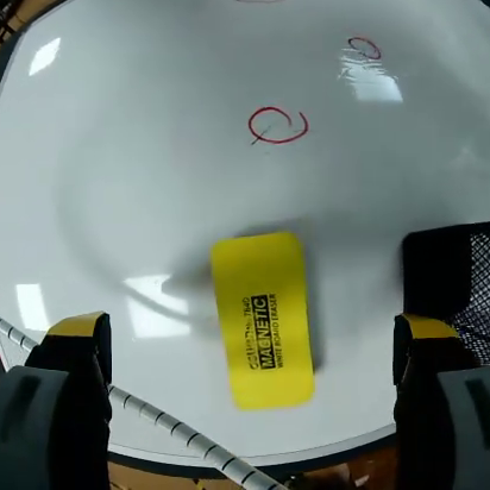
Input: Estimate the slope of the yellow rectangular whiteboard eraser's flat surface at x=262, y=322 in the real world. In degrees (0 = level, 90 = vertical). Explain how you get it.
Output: Normal (right, down, forward): (-0.07, 0.02, -1.00)
Up: (-0.05, 0.03, -1.00)
Result: 2 degrees
